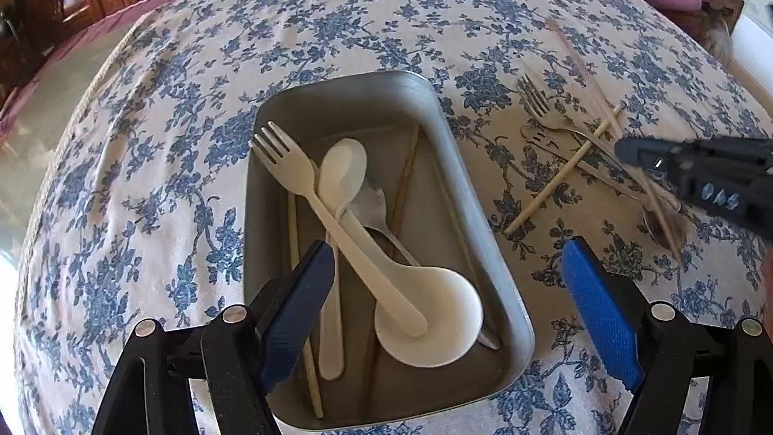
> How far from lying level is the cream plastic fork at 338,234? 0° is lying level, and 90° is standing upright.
10°.
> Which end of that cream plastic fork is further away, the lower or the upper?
Upper.
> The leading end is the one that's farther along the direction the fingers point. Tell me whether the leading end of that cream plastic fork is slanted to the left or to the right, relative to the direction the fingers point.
Left.
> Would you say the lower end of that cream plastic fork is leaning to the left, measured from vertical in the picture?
No.
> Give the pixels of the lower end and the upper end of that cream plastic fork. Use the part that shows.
424,334 and 263,126
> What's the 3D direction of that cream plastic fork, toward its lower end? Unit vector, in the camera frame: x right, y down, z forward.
(0.63, 0.72, -0.29)
